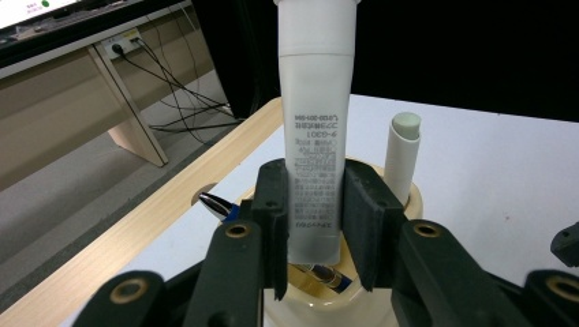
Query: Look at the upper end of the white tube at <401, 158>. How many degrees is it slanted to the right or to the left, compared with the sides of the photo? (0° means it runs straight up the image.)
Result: 6° right
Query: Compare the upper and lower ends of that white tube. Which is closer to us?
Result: upper
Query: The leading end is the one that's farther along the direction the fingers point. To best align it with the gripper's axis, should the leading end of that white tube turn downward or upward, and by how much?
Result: turn it 72° up
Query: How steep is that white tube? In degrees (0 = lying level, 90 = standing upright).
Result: 84°
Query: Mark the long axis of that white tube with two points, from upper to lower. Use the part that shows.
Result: <406, 112> and <396, 204>
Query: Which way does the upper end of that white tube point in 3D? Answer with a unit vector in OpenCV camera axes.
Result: [-0.13, -0.81, -0.57]
